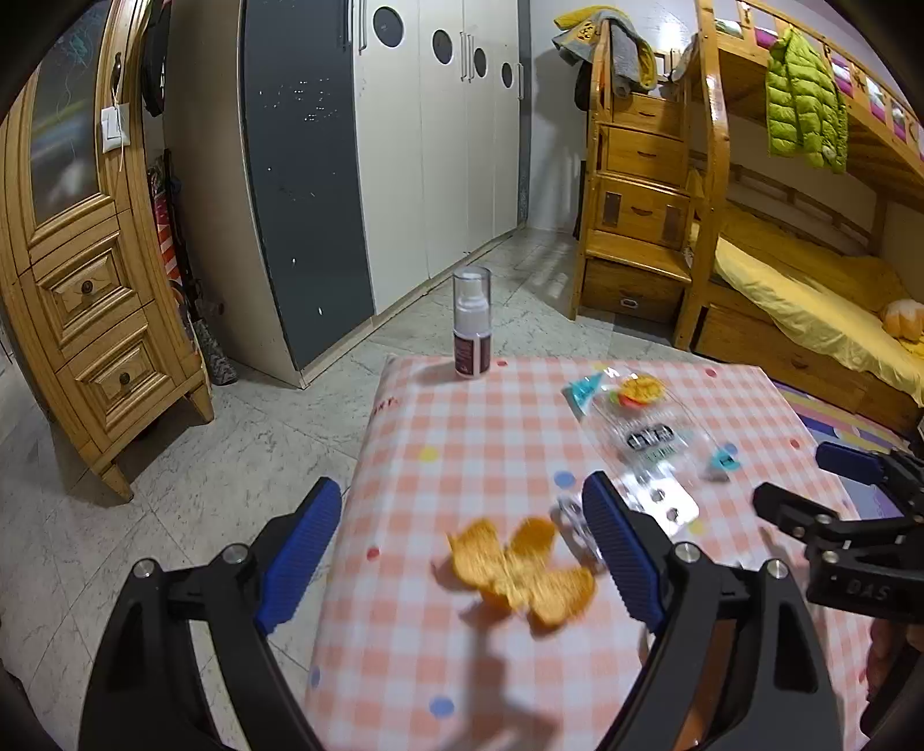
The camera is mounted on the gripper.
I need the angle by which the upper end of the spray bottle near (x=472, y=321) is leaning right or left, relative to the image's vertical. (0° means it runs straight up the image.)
2 degrees left

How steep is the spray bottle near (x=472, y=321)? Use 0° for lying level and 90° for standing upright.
81 degrees

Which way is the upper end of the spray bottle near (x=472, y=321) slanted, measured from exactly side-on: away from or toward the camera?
Toward the camera

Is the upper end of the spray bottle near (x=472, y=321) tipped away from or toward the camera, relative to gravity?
Away from the camera

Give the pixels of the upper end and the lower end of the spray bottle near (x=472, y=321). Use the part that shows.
(x=470, y=266) and (x=473, y=377)

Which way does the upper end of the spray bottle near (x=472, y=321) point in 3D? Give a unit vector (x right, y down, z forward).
[-0.04, -0.89, -0.46]

